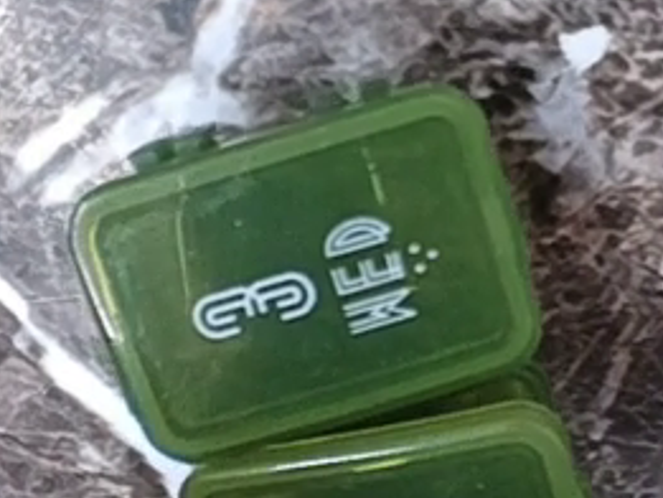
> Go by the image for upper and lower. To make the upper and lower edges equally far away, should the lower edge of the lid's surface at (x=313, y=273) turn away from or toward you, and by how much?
turn it toward me by 17 deg
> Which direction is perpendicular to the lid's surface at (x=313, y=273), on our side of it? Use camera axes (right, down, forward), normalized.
x=-0.05, y=0.27, z=-0.96
